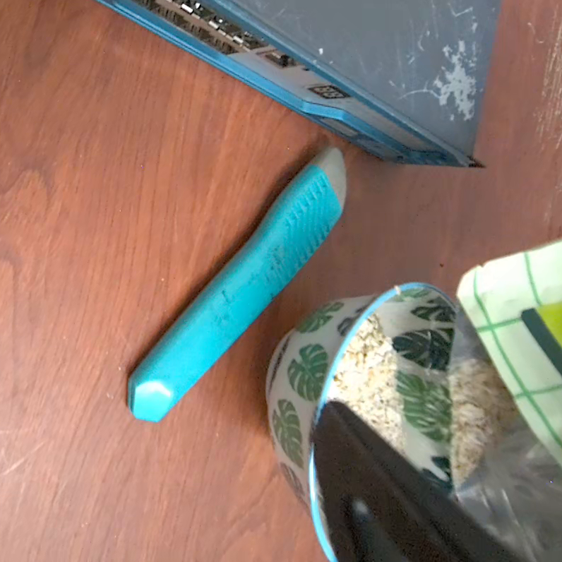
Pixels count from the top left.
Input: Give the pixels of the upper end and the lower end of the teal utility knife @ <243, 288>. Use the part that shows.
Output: <353, 162> and <132, 414>
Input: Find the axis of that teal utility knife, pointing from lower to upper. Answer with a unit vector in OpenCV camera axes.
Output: (0.60, -0.68, 0.42)
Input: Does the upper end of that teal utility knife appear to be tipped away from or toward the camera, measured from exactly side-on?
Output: away from the camera
